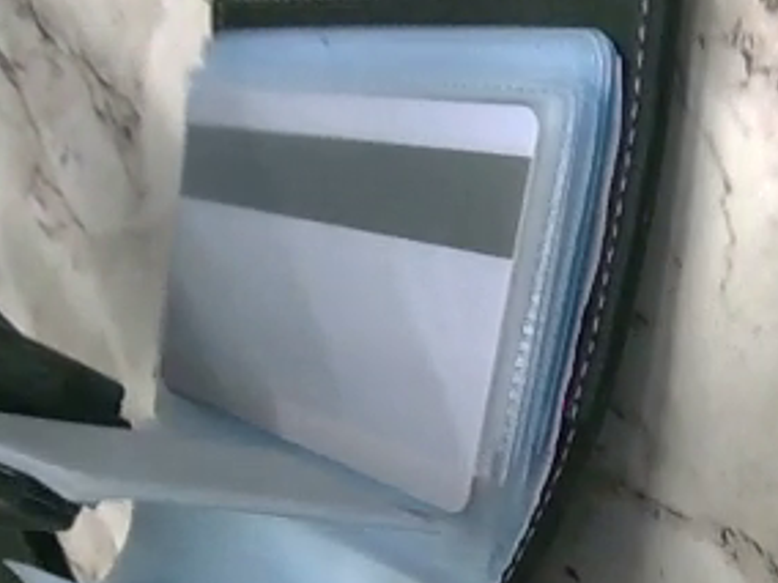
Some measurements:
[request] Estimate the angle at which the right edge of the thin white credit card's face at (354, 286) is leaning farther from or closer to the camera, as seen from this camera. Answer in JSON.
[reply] {"direction": "closer", "degrees": 49}
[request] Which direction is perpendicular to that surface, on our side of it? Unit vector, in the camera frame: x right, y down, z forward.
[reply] (-0.73, -0.03, -0.68)
